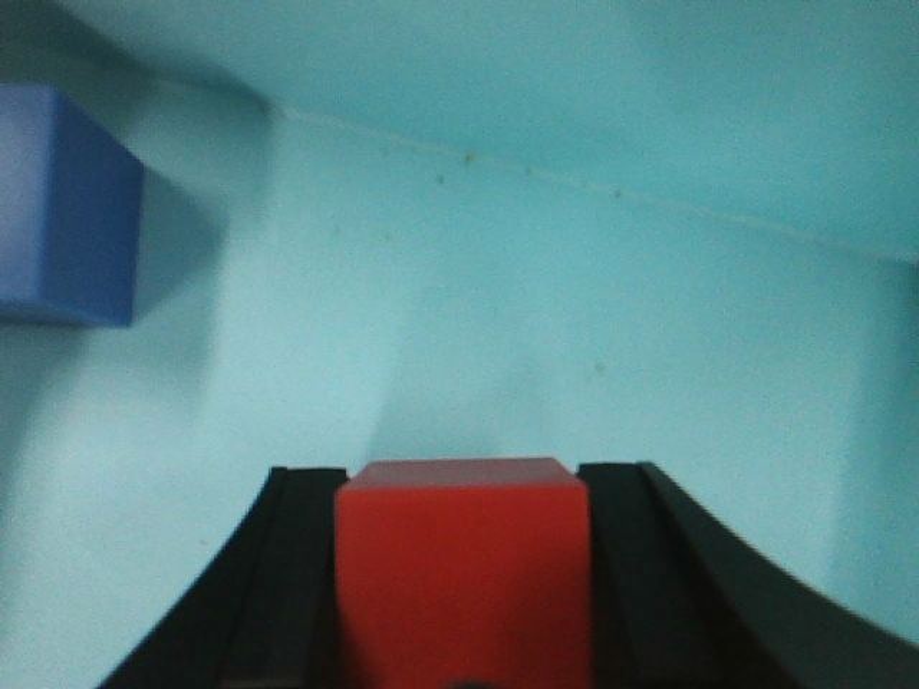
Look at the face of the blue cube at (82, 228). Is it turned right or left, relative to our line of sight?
right
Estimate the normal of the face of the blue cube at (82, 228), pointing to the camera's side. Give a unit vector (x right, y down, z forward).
(1.00, 0.03, 0.03)
